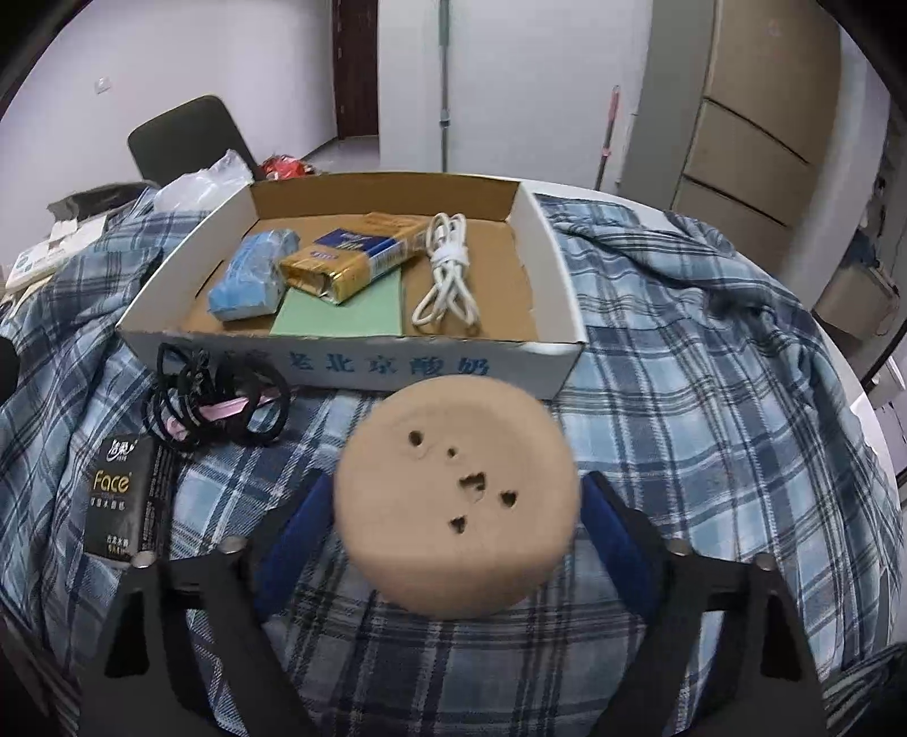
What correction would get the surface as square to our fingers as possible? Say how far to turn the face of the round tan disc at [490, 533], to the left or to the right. Turn it 9° right
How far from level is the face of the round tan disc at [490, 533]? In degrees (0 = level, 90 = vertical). 20°
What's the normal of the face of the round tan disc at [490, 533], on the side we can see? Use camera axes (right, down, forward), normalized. (-0.12, -0.39, -0.91)
